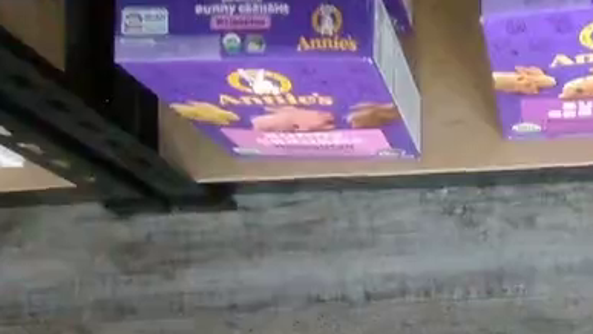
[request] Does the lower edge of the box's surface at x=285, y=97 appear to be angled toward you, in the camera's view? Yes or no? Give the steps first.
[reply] Normal (right, down, forward): [-0.02, 0.97, -0.26]
Result: no
